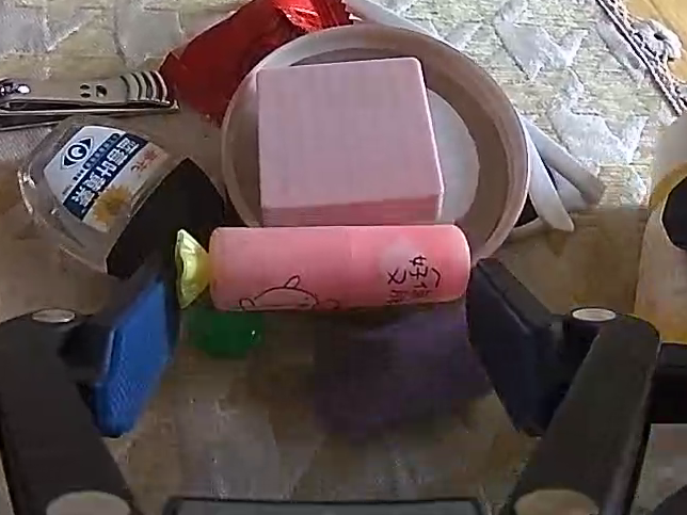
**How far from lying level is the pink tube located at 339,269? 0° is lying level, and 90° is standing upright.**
8°

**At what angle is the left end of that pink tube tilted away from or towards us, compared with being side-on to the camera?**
4° towards

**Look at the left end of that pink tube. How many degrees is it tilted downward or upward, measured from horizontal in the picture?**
3° down

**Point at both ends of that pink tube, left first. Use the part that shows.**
207,273 and 471,261

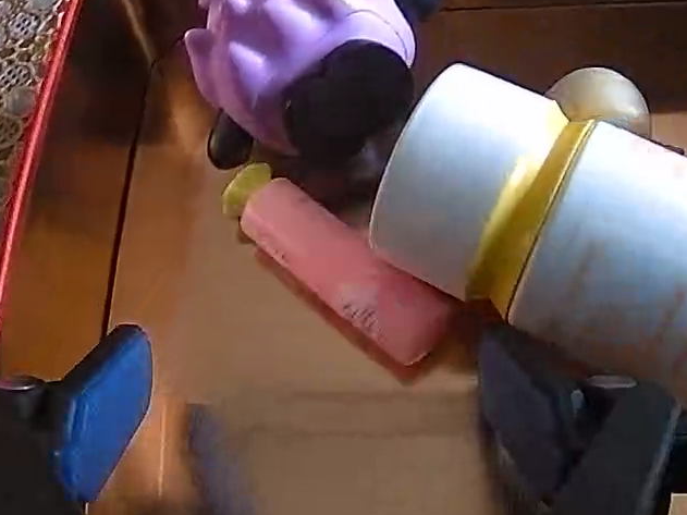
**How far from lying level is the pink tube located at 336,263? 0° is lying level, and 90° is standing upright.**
3°

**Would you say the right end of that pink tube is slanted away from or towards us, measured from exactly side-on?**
Towards

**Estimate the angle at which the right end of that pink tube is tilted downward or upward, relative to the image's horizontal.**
39° down

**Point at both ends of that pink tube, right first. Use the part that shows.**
438,345 and 234,180

